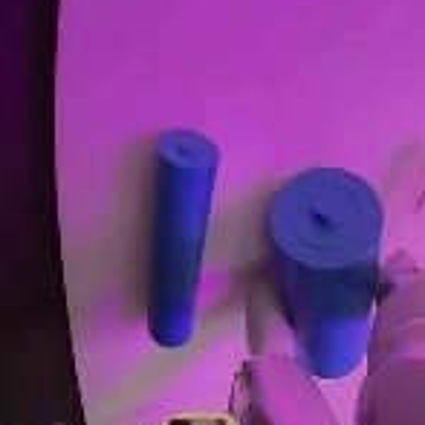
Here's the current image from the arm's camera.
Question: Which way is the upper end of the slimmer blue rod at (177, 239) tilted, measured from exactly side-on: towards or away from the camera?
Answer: towards

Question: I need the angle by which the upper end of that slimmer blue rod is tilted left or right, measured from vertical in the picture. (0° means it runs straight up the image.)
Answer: right by 6°

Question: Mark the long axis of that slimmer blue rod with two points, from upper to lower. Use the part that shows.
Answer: (191, 131) and (169, 346)

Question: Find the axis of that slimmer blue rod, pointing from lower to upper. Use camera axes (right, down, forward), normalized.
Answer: [0.16, -0.81, -0.56]

